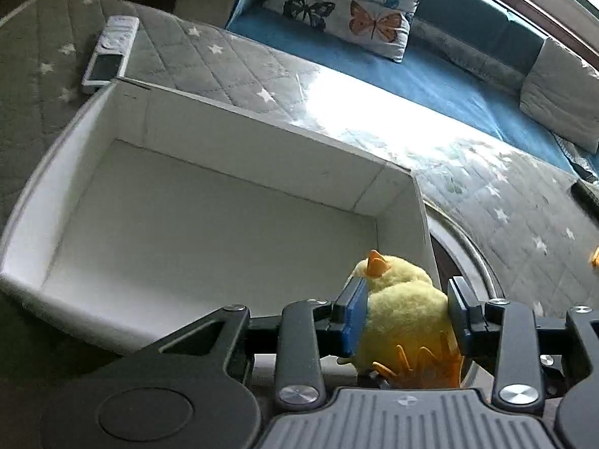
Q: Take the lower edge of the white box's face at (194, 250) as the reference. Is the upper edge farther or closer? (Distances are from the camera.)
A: Farther.
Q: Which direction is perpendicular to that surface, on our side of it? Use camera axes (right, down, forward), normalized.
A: x=0.31, y=-0.55, z=-0.77
